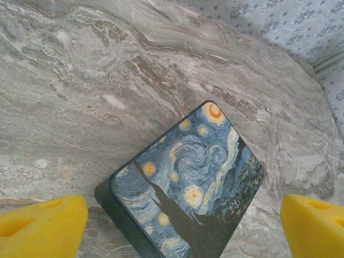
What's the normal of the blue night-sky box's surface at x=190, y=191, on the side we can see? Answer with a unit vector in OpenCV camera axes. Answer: x=0.50, y=-0.32, z=-0.80
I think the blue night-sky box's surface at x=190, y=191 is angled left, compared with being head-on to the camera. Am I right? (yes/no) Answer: no
